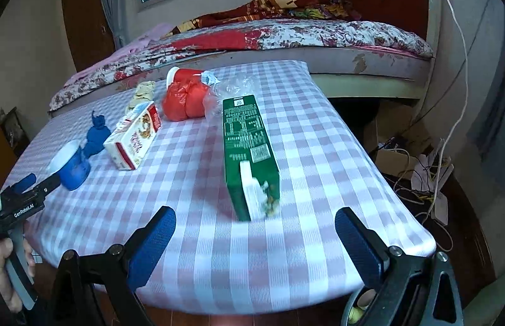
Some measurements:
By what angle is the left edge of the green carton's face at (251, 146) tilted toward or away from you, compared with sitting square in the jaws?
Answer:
8 degrees away
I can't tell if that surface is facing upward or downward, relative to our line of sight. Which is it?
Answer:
Up
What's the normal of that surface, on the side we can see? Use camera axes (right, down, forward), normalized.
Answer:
(-0.13, -0.70, -0.70)
